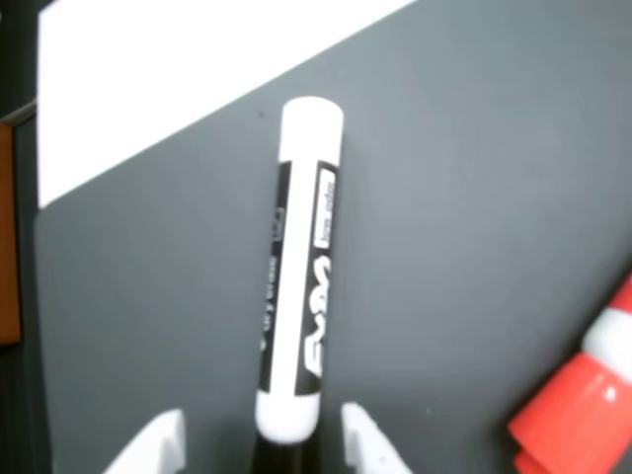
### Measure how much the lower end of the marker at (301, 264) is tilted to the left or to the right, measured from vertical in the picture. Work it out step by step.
Ends: lower (282, 444); upper (319, 97)
Result: To the left by 6 degrees

